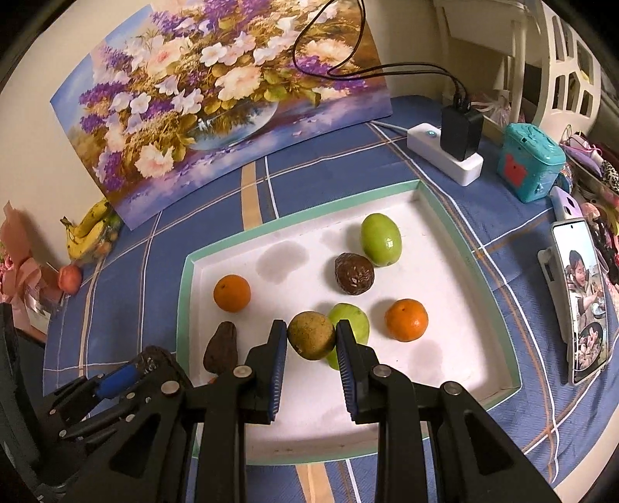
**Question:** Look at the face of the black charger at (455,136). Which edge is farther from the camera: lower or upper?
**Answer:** The lower edge.

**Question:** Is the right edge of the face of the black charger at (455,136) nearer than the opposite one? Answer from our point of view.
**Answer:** Yep.

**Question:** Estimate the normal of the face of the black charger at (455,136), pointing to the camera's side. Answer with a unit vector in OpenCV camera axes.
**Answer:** (-0.81, 0.58, -0.07)

